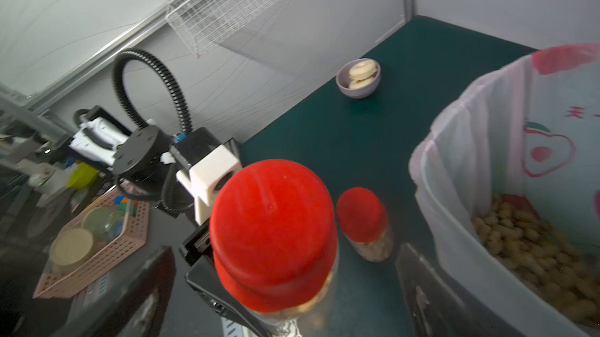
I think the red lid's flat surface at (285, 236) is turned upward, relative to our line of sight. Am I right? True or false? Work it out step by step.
Normal (right, down, forward): (-0.02, -0.52, -0.85)
Result: true

